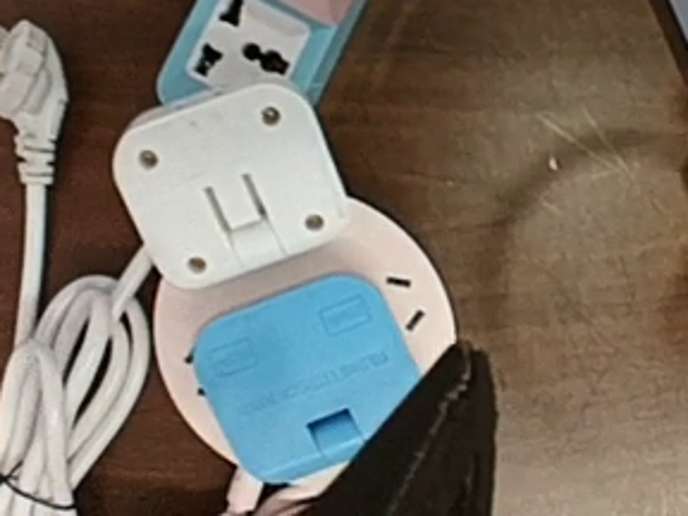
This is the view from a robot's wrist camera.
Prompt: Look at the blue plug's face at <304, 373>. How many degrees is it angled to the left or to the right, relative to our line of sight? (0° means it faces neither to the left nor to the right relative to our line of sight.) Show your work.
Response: Normal (right, down, forward): (-0.01, 0.09, -1.00)
Result: to the left by 3°

